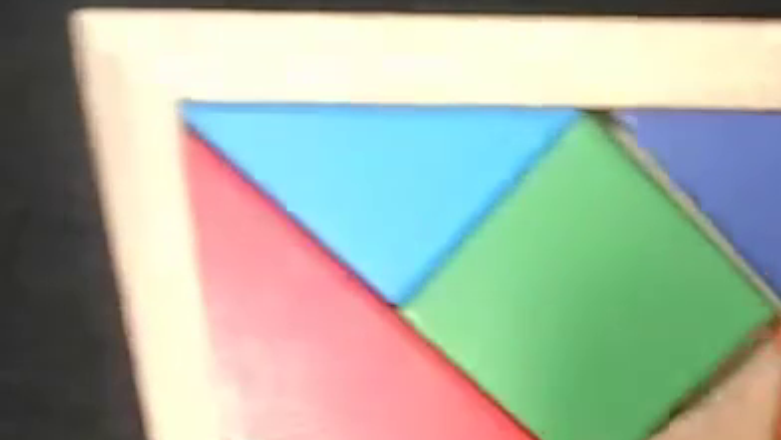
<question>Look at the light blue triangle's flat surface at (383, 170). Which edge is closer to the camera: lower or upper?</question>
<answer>Upper.</answer>
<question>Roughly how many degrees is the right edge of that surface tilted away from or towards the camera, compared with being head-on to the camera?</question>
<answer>12° towards.</answer>
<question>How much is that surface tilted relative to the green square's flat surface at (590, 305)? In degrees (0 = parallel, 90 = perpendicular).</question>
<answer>4°.</answer>
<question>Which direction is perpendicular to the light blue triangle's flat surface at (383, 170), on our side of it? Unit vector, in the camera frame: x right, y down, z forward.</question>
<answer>[-0.20, 0.21, -0.96]</answer>
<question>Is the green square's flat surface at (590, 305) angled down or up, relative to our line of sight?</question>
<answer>Down.</answer>
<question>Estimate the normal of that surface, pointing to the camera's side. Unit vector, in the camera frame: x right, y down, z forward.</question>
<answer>[-0.21, 0.16, -0.96]</answer>
